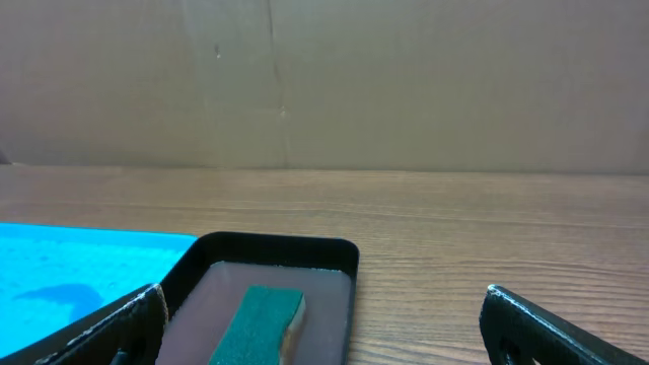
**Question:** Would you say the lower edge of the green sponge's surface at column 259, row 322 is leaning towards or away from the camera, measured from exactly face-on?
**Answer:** Towards the camera.

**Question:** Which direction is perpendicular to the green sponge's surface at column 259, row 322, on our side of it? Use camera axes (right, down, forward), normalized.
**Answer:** (-0.02, -0.91, -0.42)

